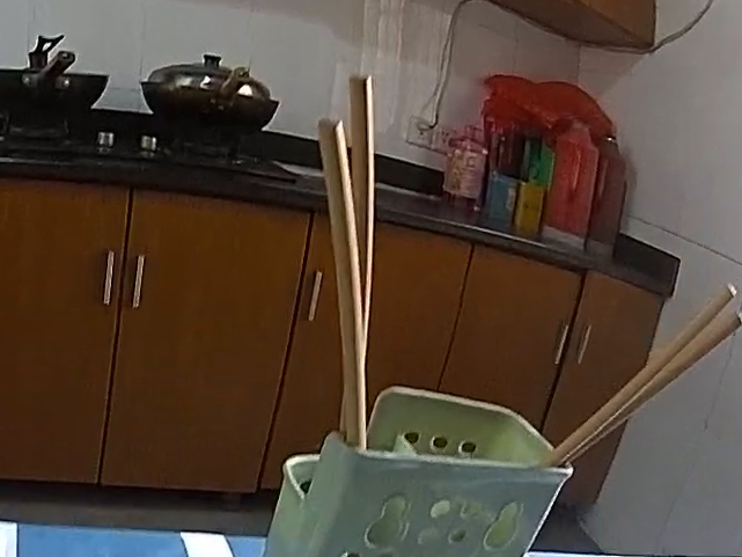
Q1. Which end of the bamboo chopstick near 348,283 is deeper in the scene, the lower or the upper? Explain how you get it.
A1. Ends: lower 354,448; upper 329,120
Axis, upper to lower (right, down, forward): x=0.02, y=0.87, z=0.49
Result: the lower end

